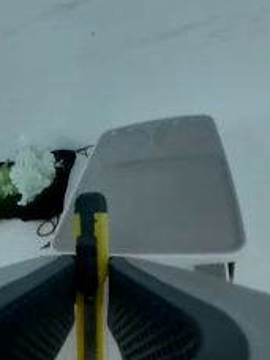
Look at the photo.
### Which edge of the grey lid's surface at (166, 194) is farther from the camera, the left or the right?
Left.

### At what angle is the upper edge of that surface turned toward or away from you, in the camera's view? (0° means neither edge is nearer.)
Away by 43°.

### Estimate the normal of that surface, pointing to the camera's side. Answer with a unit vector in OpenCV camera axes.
[-0.29, -0.71, -0.65]

